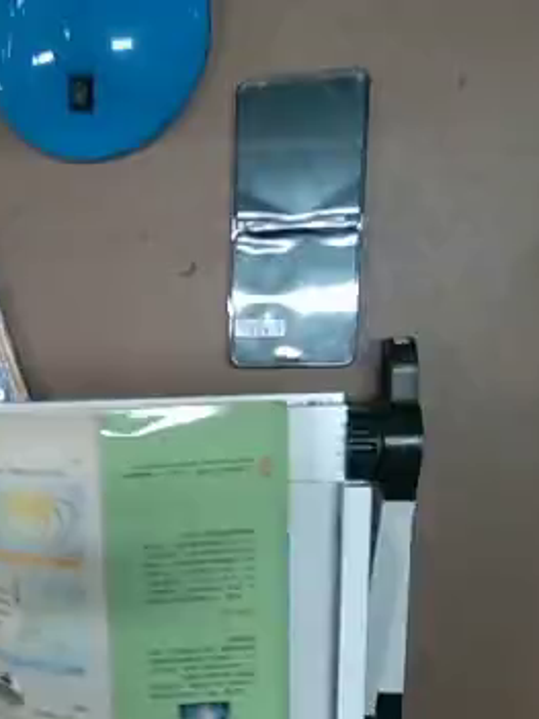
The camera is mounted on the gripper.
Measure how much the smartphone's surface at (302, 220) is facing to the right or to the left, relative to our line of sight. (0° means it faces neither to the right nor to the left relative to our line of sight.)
2° right
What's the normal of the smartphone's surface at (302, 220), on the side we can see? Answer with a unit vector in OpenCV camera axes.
(0.01, 0.04, -1.00)
